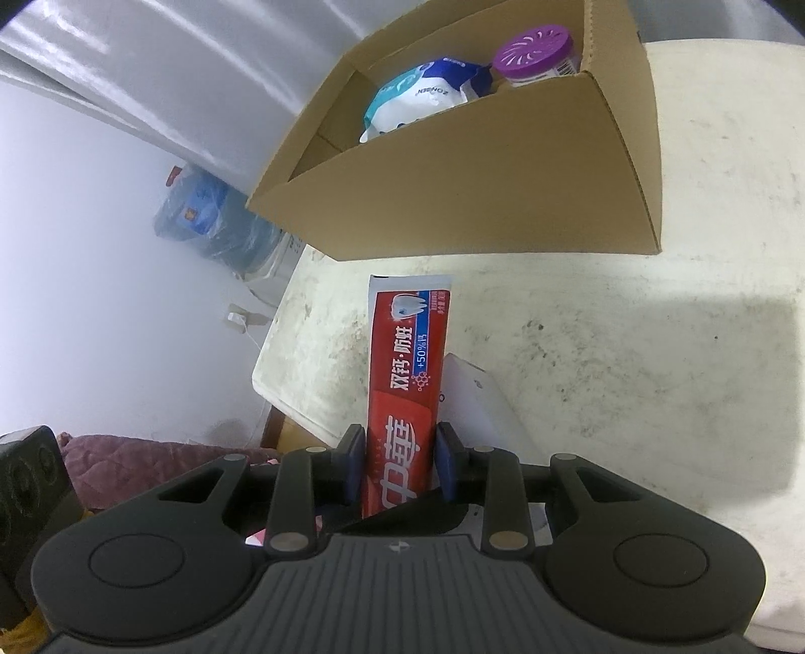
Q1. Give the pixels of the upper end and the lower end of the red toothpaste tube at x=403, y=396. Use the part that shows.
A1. x=412, y=273 and x=393, y=519

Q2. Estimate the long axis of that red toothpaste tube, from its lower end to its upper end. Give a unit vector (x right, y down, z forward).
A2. [0.07, -1.00, 0.03]

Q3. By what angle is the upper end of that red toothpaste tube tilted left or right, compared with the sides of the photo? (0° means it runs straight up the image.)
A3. 4° right

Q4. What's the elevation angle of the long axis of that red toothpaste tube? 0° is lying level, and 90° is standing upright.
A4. 17°

